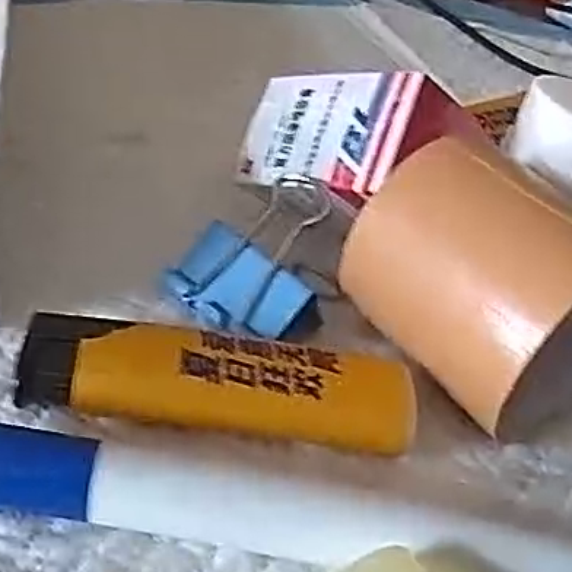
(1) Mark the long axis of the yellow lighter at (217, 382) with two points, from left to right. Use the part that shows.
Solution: (16, 356) and (416, 419)
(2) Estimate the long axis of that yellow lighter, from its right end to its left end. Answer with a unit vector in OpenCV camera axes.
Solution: (-0.99, -0.17, -0.04)
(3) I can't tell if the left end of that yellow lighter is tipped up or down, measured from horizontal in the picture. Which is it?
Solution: up
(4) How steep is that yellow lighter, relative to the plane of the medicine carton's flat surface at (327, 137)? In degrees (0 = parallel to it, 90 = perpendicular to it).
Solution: 43 deg
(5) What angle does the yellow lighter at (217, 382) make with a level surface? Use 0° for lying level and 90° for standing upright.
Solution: 3 deg
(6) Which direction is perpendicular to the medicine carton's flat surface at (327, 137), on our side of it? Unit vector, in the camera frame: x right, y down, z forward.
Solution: (-0.61, -0.33, -0.72)
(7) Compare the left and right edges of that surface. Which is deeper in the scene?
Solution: left
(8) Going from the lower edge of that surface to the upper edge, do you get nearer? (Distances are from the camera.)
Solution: no
